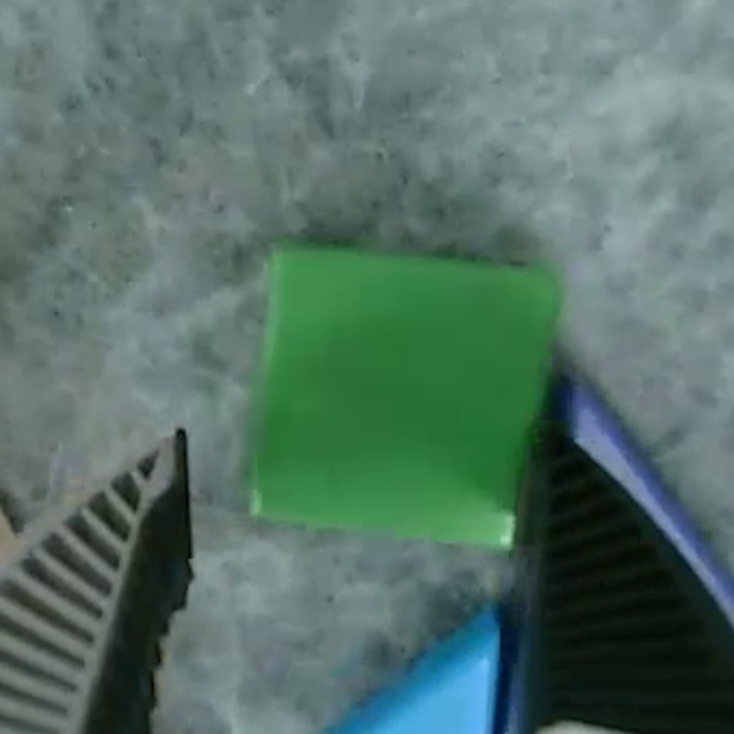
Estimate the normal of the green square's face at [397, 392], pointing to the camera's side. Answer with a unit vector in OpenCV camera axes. (-0.03, 0.19, -0.98)
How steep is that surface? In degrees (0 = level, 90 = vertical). 4 degrees
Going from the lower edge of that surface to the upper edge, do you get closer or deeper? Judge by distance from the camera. closer
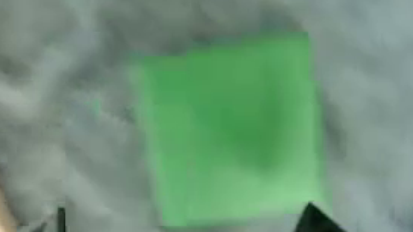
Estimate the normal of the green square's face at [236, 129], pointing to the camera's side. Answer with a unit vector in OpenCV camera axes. (0.02, 0.23, -0.97)
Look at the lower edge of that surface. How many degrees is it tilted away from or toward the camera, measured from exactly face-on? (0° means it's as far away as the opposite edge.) away by 14 degrees
